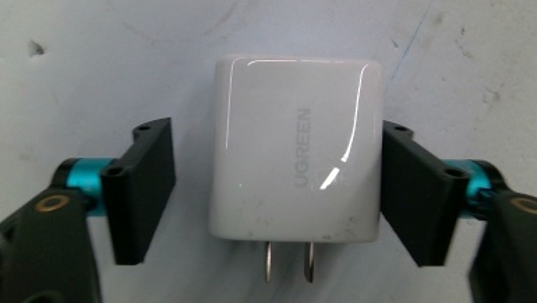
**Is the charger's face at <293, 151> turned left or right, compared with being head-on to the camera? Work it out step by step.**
Normal (right, down, forward): (0.10, 0.00, -1.00)
Result: right

